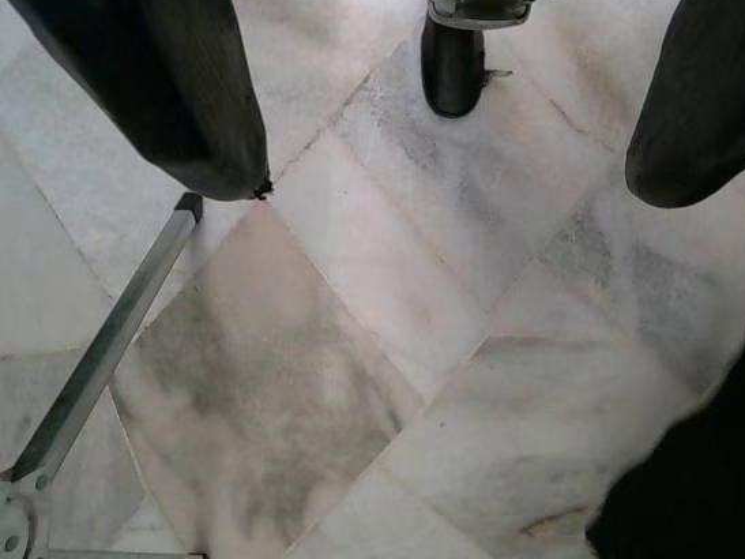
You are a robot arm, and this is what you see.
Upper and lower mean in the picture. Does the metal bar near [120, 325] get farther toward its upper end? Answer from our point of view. yep
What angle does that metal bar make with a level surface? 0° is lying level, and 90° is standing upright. 58°
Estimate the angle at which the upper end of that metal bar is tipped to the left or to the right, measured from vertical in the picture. 31° right
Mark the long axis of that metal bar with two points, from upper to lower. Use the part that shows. [198, 195] and [25, 484]
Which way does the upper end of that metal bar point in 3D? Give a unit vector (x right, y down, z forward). x=0.05, y=-0.64, z=0.77
